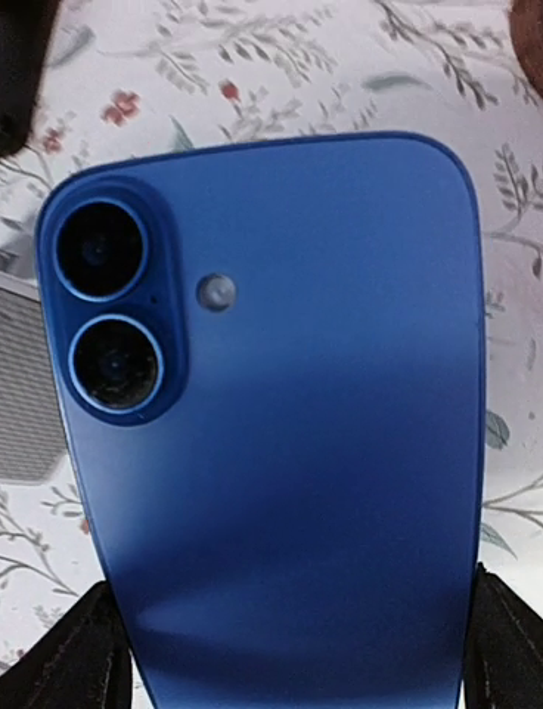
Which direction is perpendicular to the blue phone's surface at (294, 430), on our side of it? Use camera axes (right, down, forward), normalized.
x=-0.03, y=0.21, z=-0.98
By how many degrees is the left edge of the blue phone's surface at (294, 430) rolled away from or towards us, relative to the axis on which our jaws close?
0°
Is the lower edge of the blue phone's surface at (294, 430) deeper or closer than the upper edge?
deeper
